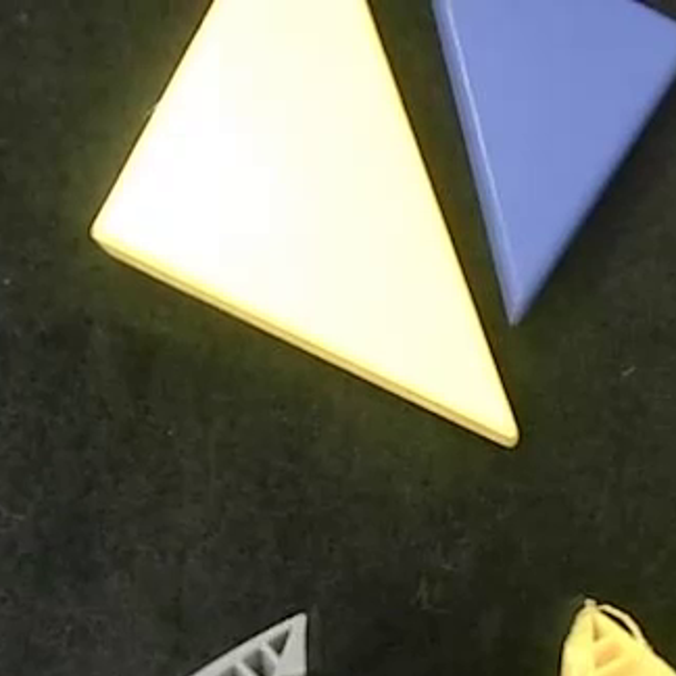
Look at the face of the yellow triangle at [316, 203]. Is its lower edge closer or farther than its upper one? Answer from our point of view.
closer

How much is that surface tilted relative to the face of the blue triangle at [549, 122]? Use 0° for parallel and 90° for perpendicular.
1°

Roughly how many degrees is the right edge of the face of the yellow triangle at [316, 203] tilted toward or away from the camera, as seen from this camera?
toward by 8°

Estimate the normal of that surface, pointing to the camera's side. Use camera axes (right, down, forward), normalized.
[-0.10, -0.31, -0.95]

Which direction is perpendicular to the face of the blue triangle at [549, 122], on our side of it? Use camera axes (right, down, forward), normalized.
[-0.12, -0.29, -0.95]

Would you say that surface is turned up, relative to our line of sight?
yes

